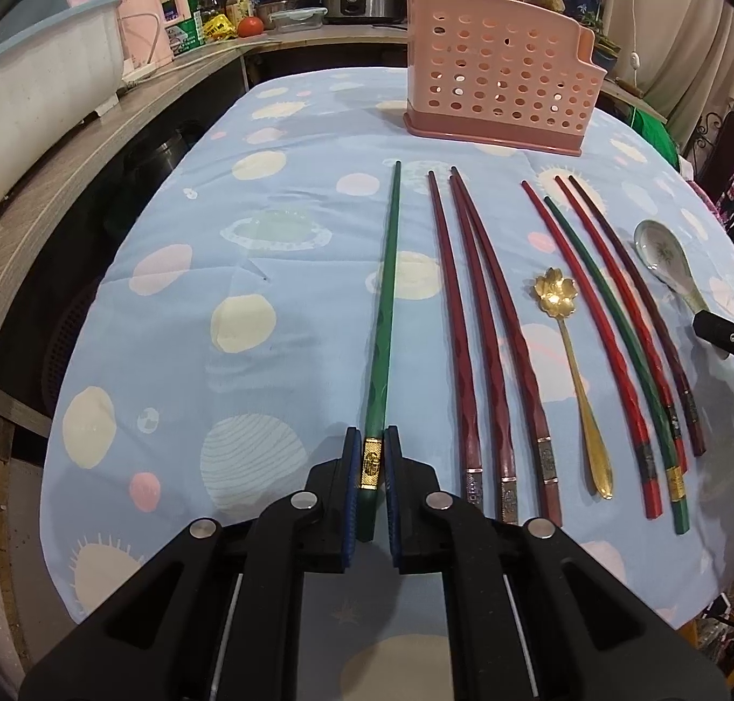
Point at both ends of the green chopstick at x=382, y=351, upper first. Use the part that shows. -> x=397, y=160 and x=363, y=541
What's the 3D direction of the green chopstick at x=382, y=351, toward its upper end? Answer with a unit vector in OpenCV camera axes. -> [0.10, -0.88, 0.47]
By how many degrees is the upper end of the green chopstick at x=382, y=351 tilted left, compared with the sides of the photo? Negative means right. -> -5
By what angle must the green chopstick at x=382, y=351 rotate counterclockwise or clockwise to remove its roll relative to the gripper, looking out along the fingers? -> Turn it 7 degrees counterclockwise.
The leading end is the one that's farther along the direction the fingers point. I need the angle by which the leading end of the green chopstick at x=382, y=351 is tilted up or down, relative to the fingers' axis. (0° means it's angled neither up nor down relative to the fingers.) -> 46 degrees up.
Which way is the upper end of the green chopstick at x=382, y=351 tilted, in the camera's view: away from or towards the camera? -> Away from the camera.
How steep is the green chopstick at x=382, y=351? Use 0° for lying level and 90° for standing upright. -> 0 degrees.
